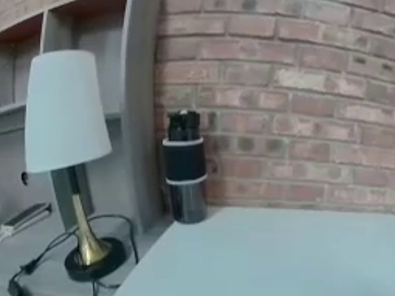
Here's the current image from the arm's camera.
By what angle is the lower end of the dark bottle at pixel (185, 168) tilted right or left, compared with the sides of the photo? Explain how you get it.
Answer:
Ends: lower (189, 223); upper (185, 110)
Result: 2 deg right
